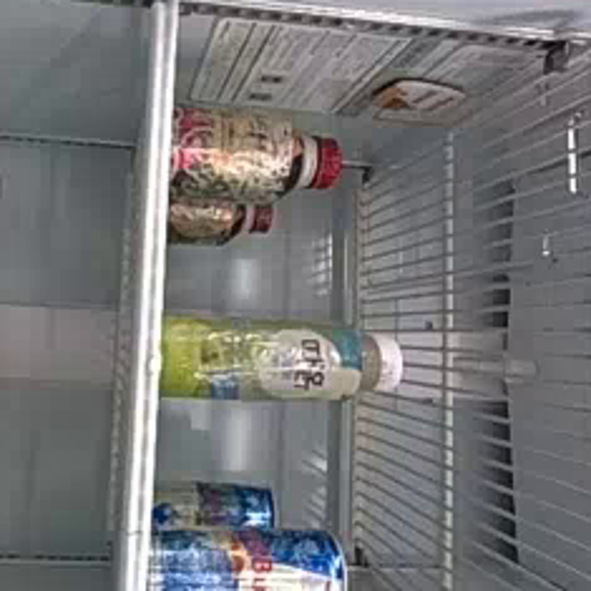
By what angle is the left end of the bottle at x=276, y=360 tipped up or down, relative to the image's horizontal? 0°.
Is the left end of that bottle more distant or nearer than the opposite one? Nearer.
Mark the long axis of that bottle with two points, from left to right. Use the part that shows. x=162, y=361 and x=400, y=359
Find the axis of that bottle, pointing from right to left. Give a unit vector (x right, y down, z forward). [-0.94, 0.00, -0.35]
